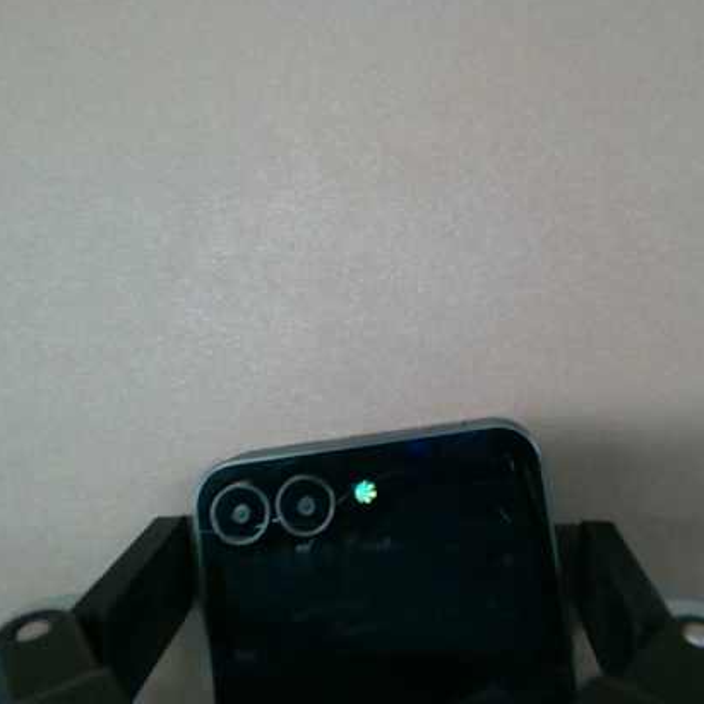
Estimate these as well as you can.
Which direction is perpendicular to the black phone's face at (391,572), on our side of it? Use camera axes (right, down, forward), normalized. [-0.13, -0.03, -0.99]
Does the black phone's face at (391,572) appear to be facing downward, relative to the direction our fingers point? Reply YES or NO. NO
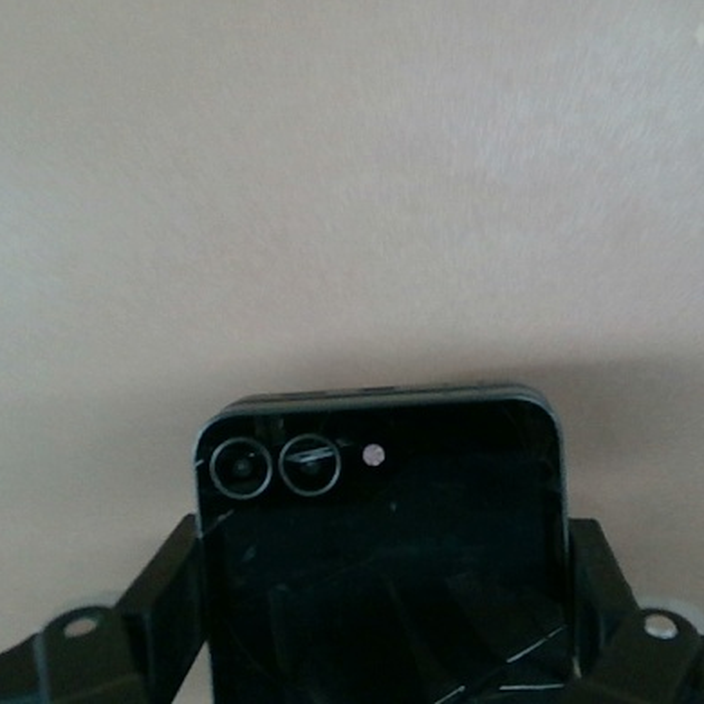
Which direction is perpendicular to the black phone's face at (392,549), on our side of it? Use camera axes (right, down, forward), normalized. [-0.12, 0.10, -0.99]
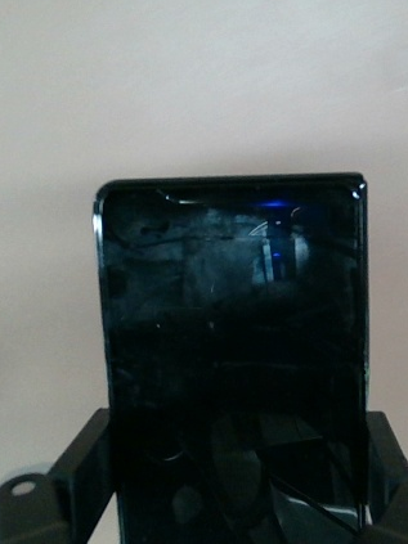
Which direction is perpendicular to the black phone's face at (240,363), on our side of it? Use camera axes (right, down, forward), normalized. [-0.11, 0.19, -0.98]
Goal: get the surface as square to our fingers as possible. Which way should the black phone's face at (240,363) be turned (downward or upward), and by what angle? turn it up by 2°
